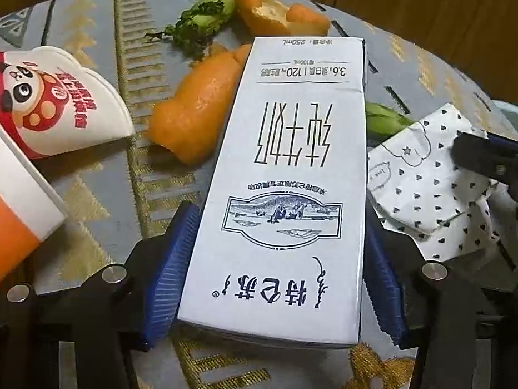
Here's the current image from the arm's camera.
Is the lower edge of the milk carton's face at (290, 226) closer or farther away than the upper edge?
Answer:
Closer.
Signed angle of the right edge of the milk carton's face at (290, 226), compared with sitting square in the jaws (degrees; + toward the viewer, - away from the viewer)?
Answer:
7
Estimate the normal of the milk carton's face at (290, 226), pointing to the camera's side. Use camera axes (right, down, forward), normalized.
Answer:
[-0.15, -0.47, -0.87]
